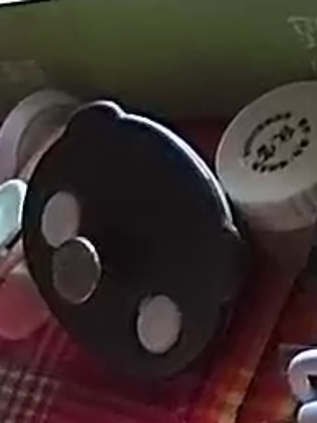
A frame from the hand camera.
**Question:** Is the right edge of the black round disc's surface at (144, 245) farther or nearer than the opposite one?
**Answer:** Nearer

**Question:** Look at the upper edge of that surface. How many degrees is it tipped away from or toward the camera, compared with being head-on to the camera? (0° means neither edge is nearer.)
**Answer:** 7 degrees toward

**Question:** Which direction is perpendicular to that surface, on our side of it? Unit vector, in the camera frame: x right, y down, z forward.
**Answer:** (-0.54, 0.08, -0.84)

